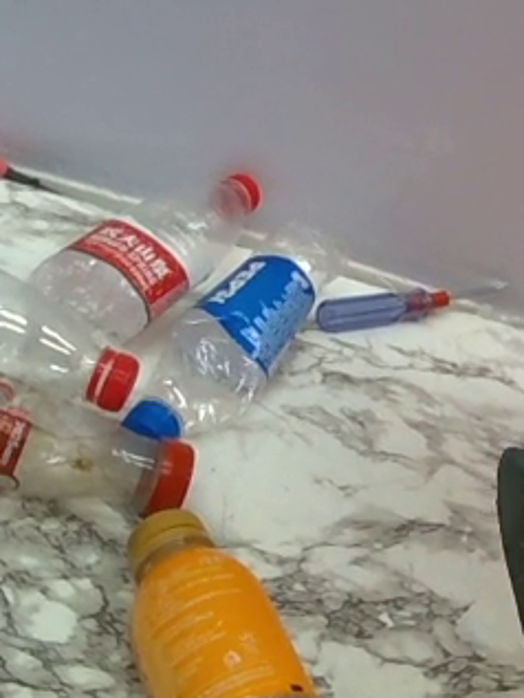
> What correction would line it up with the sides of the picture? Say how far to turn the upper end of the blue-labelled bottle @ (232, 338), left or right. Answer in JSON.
{"turn": "left", "degrees": 38}
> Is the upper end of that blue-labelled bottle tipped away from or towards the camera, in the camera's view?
away
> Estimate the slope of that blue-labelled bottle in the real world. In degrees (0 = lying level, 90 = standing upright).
14°
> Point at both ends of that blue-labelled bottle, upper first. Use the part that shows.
(315, 232) and (150, 445)
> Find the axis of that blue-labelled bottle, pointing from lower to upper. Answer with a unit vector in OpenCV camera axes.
x=0.48, y=-0.65, z=0.59
